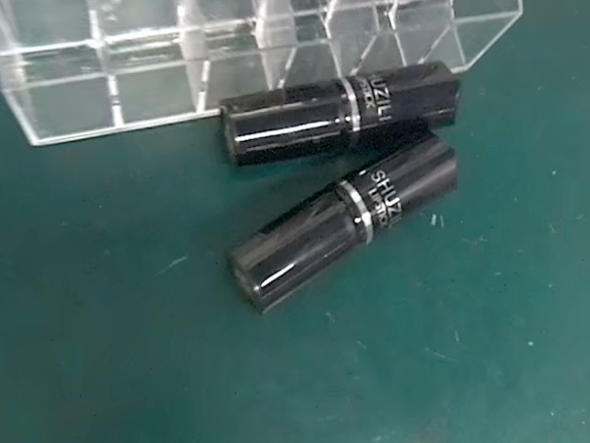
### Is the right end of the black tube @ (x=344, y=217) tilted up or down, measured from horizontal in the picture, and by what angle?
32 degrees up.

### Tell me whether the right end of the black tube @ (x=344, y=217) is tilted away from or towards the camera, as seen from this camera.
Away.

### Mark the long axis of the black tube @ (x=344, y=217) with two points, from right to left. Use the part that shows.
(x=452, y=149) and (x=237, y=284)

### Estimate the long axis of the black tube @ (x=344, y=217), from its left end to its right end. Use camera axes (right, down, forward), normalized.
x=0.84, y=-0.48, z=0.27

